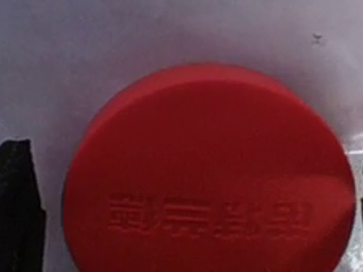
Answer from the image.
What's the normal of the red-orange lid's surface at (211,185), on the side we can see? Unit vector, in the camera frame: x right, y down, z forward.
[0.05, 0.26, -0.96]
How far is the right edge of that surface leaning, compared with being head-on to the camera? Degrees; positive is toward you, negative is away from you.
-6
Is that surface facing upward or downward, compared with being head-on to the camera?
downward
